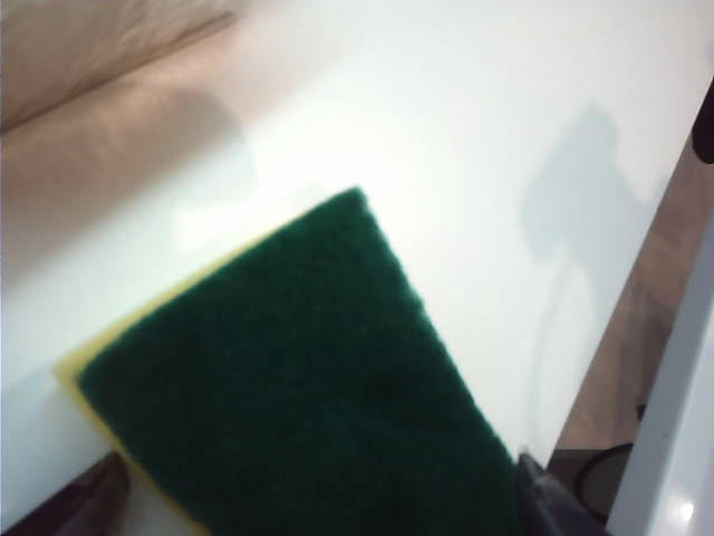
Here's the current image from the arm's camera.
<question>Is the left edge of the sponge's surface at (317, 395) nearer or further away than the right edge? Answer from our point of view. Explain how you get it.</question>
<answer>Normal (right, down, forward): x=0.48, y=-0.23, z=-0.85
Result: nearer</answer>
